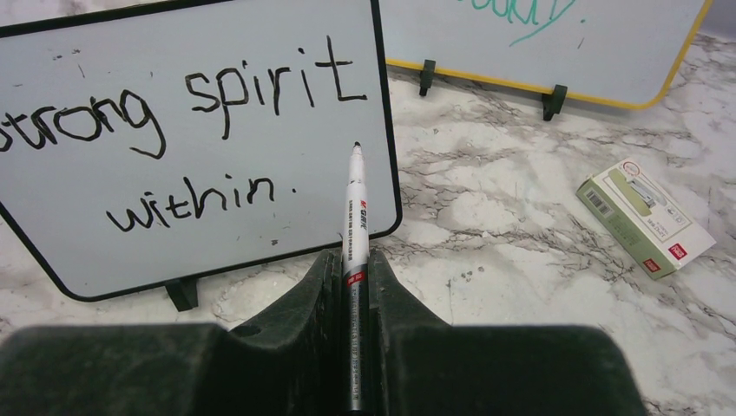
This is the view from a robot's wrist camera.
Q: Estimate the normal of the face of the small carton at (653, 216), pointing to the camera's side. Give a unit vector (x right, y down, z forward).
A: x=-0.01, y=-0.41, z=-0.91
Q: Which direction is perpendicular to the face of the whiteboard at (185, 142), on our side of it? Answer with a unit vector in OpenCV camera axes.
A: x=0.20, y=0.48, z=-0.85
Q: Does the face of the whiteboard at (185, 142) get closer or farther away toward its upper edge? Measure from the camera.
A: closer
